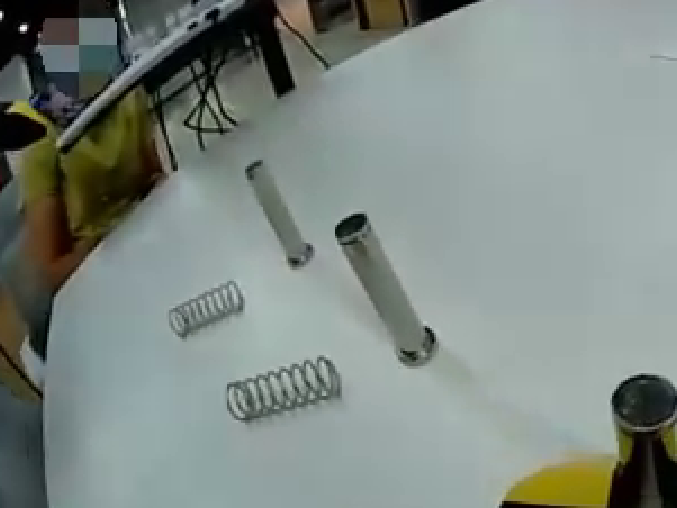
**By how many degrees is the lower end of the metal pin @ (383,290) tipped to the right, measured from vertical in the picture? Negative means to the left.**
28

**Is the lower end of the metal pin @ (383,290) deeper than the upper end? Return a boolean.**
true

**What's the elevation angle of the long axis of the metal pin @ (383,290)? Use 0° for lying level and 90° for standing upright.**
89°

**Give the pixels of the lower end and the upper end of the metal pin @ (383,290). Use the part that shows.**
(424,362) and (347,217)

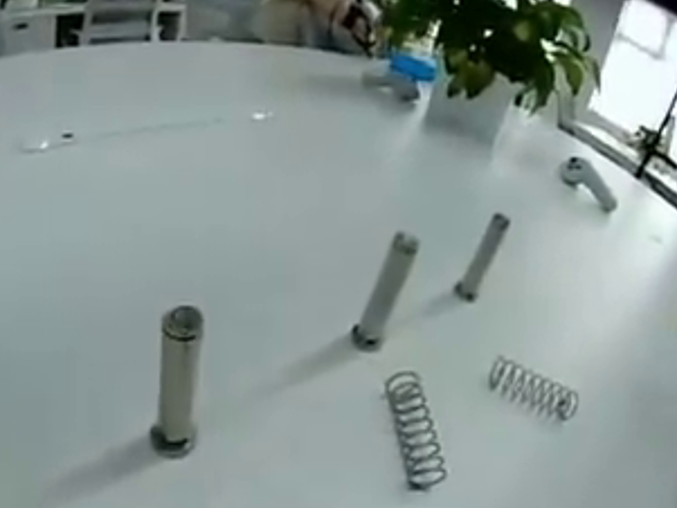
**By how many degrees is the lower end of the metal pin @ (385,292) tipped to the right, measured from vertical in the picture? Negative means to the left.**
-23

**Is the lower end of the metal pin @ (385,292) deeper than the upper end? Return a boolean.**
true

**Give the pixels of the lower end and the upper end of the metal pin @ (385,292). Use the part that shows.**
(361,349) and (409,235)

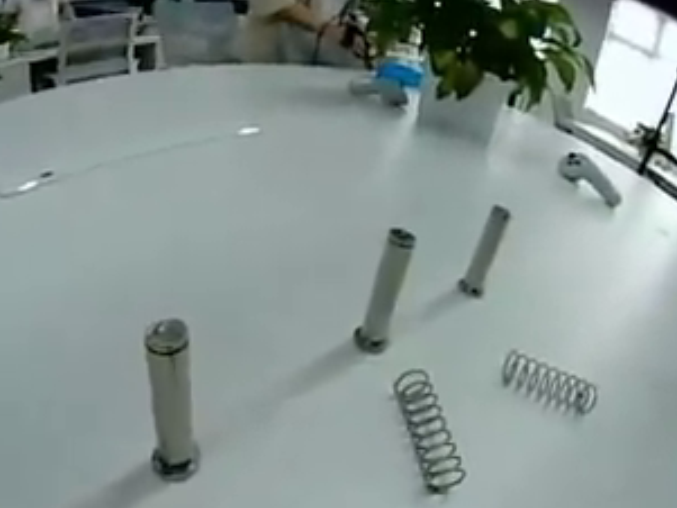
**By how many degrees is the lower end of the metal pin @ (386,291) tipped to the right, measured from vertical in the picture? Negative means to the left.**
-17

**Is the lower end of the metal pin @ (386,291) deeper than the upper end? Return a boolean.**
true

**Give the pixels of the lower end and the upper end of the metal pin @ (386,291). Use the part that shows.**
(367,352) and (404,229)

